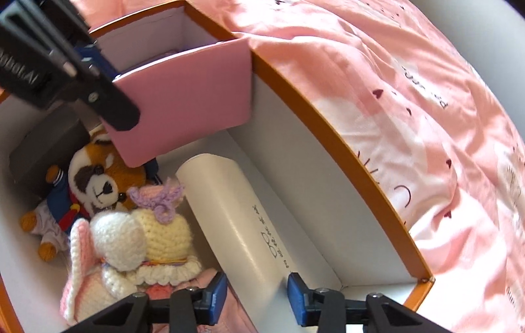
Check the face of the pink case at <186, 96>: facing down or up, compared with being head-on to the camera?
down
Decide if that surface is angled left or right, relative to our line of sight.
right
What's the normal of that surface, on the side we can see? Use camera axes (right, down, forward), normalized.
(0.48, 0.64, -0.60)
